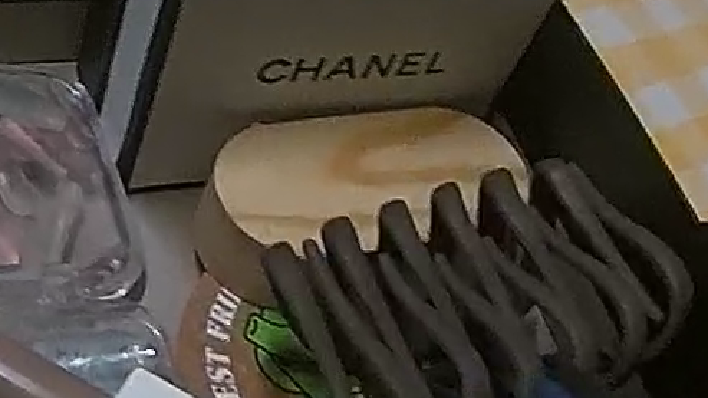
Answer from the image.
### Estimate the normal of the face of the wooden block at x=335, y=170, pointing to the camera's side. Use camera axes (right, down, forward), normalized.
(0.33, -0.59, -0.74)

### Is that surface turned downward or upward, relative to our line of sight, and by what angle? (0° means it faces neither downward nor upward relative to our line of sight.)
40° up

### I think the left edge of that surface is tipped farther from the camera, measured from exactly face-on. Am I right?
Nope

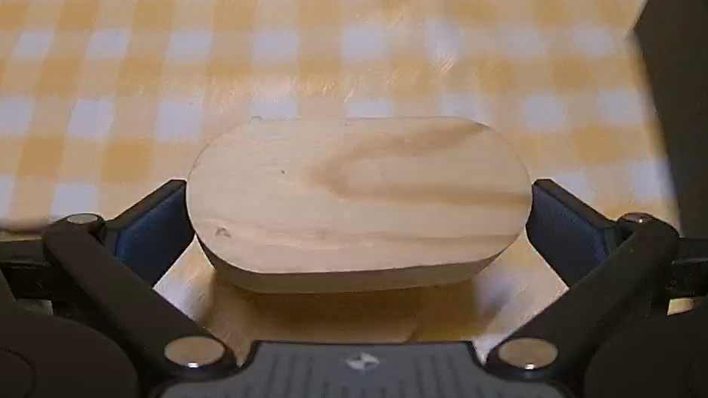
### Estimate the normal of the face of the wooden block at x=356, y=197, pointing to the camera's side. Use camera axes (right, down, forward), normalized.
(0.03, -0.44, -0.90)

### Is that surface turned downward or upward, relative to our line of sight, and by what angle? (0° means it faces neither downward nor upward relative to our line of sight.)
26° up

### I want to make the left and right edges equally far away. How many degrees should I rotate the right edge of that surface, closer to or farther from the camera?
Turn it 2° closer to the camera

